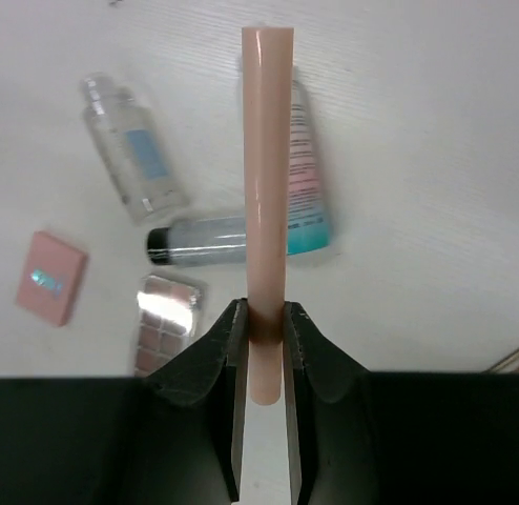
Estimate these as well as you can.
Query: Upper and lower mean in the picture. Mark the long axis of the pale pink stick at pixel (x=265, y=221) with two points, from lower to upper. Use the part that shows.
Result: (x=263, y=404) and (x=267, y=27)
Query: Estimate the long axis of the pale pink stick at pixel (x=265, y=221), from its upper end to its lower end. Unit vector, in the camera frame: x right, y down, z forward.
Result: [0.00, 0.87, 0.49]
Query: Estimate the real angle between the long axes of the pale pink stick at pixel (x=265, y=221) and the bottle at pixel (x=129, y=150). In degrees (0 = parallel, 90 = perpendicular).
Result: 39°.
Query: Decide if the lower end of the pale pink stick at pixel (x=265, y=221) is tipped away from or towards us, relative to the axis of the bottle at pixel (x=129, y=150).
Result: Away from us.
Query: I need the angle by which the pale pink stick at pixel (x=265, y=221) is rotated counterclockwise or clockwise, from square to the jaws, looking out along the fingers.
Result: Clockwise by 1°.
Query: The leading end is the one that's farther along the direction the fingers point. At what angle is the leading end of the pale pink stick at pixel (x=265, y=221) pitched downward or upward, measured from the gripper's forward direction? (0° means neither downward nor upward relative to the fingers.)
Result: Upward by 70°.
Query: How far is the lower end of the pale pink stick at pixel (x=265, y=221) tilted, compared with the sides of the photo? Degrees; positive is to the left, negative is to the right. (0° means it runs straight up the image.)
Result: 1
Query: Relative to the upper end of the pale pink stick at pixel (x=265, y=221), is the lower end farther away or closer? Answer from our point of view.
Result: Farther away.
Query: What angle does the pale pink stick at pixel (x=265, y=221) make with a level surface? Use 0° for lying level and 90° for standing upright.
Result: 21°.
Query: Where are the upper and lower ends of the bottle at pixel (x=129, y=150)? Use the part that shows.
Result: (x=95, y=73) and (x=159, y=219)
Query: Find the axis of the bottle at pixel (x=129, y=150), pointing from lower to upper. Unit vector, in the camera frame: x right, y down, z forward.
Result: [-0.41, -0.91, 0.04]
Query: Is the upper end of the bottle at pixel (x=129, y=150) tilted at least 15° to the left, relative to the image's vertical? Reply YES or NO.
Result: YES
